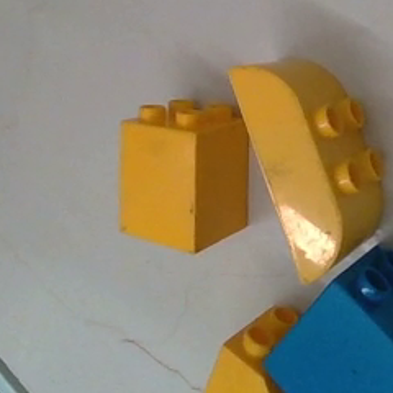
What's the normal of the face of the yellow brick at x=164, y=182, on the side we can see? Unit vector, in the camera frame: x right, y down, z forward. x=-0.58, y=0.23, z=-0.78
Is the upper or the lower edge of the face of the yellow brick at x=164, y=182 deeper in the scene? The lower edge.
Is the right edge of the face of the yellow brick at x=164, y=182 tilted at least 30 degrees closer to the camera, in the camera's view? Yes.
